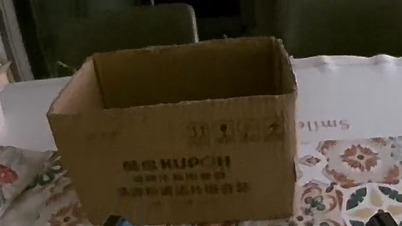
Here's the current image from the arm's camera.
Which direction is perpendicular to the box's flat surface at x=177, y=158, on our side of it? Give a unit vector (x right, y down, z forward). (-0.08, 0.51, -0.86)
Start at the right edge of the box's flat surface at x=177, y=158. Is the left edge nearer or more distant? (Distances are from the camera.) more distant
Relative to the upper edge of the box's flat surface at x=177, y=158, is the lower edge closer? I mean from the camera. no
